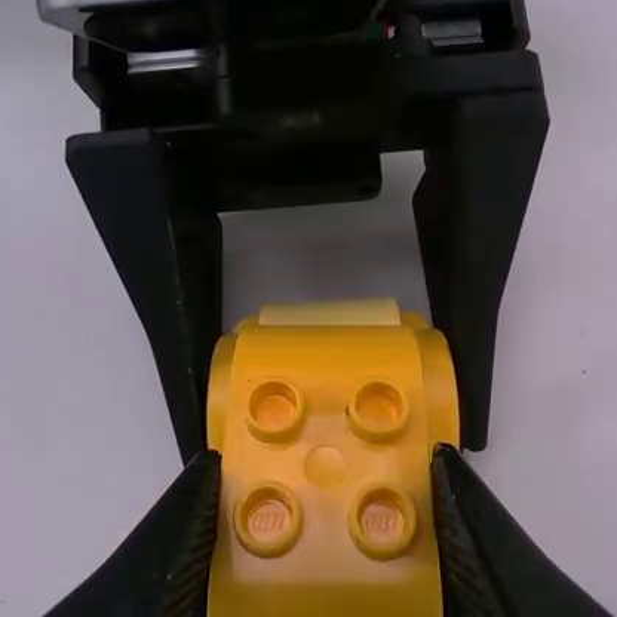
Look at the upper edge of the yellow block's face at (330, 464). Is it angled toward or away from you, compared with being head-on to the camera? away
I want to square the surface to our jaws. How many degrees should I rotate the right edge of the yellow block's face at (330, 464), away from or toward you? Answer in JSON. {"turn": "none", "degrees": 0}
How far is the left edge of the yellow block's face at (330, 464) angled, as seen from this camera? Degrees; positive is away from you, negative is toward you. 0
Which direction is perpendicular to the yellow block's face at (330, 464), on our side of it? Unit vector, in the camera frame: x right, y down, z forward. x=-0.03, y=-0.48, z=-0.87
